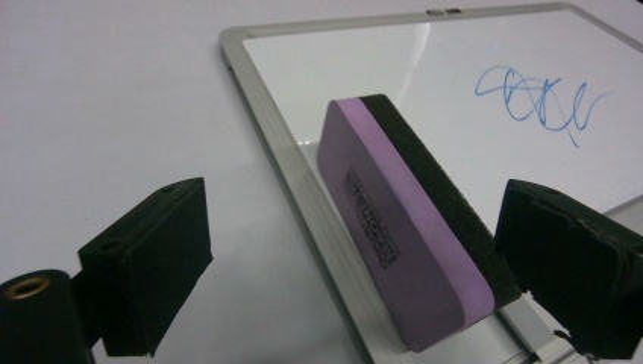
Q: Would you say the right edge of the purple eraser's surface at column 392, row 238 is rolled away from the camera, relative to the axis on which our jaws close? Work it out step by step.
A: Normal (right, down, forward): x=-0.88, y=0.16, z=-0.44
Line between the fingertips: x=1.00, y=0.00, z=0.00
Result: nope
